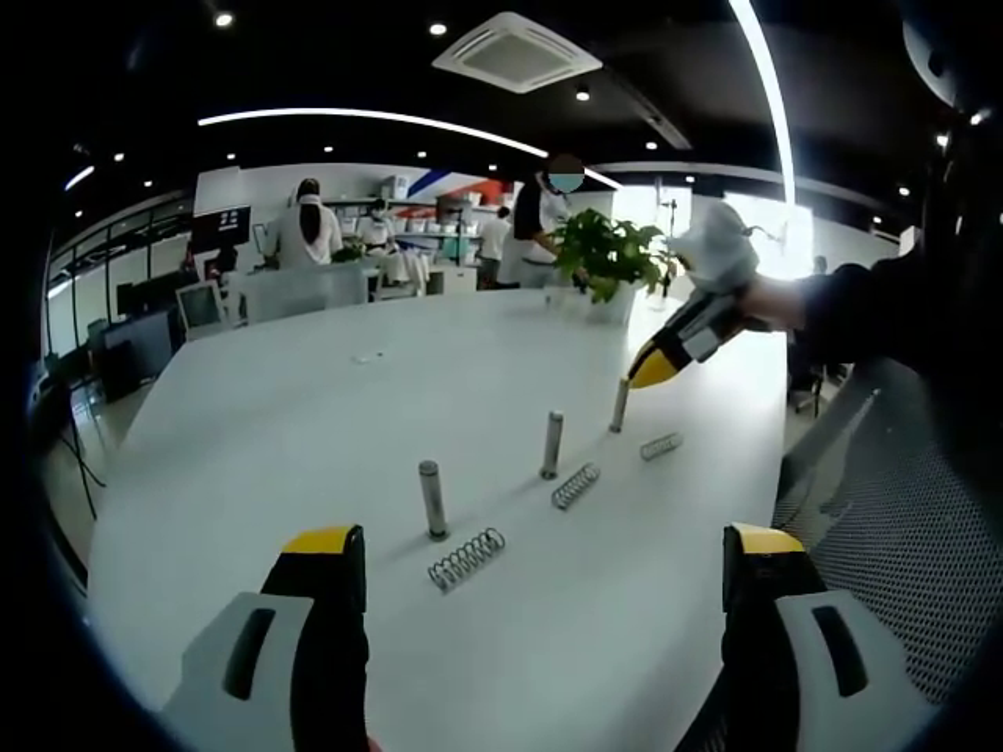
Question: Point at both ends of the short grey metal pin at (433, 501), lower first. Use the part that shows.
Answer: (439, 541) and (427, 460)

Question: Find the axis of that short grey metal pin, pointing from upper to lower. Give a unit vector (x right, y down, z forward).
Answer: x=-0.03, y=0.93, z=0.35

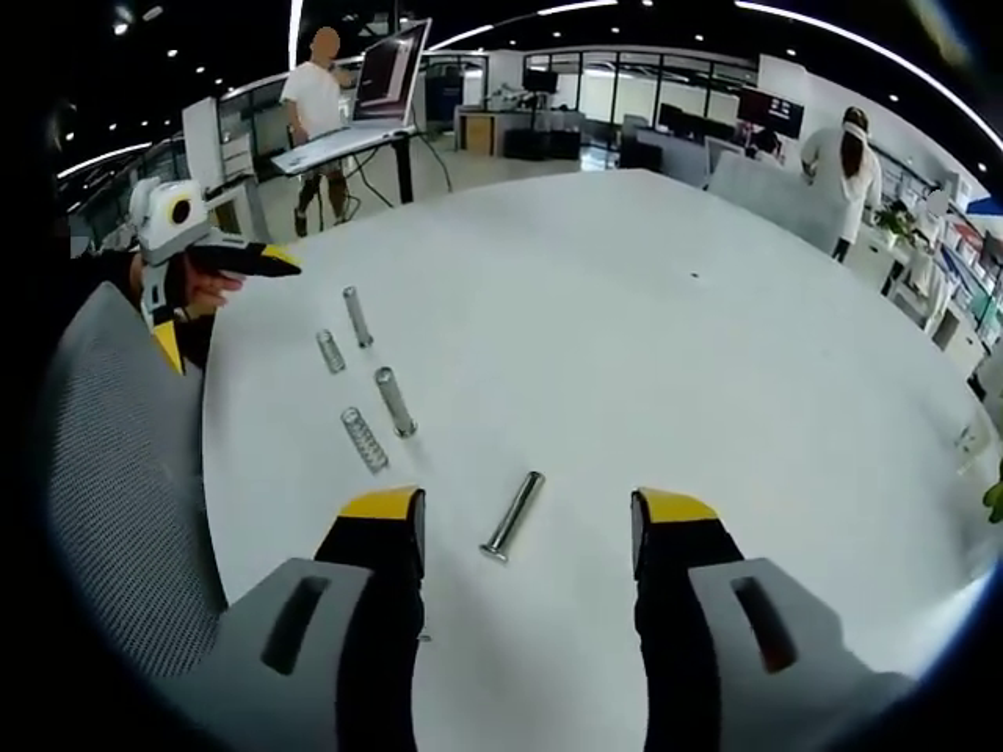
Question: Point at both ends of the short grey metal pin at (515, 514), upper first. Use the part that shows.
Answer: (537, 472) and (491, 556)

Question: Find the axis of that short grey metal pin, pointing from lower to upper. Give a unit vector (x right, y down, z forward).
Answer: x=0.46, y=-0.62, z=0.63

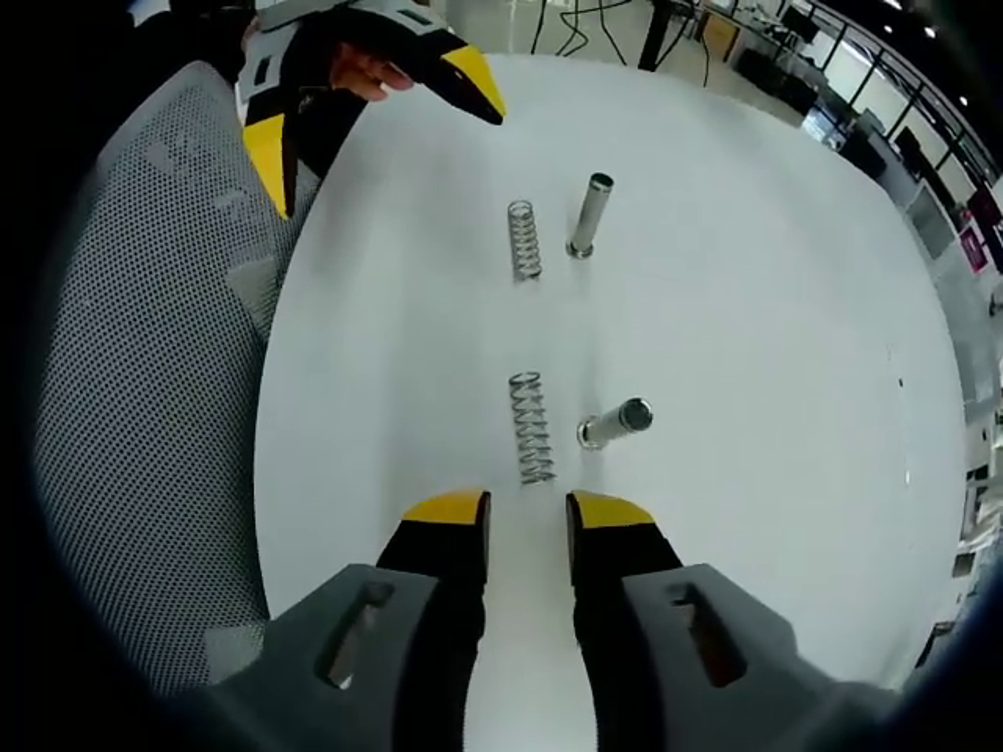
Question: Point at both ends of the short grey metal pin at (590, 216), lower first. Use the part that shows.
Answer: (576, 257) and (604, 174)

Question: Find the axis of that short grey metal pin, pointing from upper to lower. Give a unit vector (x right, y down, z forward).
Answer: x=-0.03, y=0.31, z=0.95

